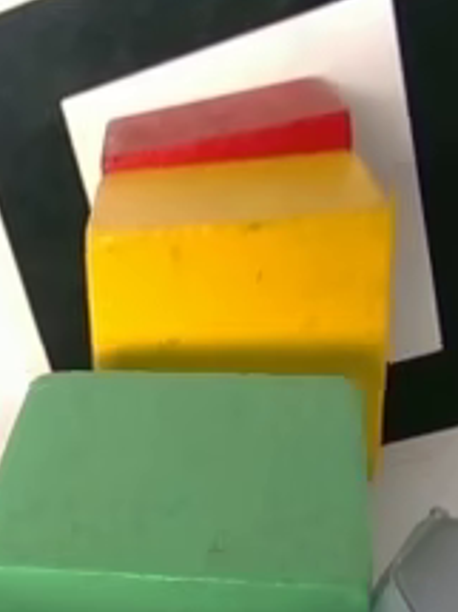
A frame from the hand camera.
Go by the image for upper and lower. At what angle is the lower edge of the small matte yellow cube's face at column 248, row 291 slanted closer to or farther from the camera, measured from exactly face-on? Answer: Farther from the camera by 9 deg.
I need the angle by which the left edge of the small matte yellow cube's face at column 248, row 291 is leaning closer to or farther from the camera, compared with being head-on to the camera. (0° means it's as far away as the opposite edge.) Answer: Closer to the camera by 1 deg.
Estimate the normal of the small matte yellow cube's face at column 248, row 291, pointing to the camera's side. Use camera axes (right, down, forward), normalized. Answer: (0.00, 0.18, -0.98)
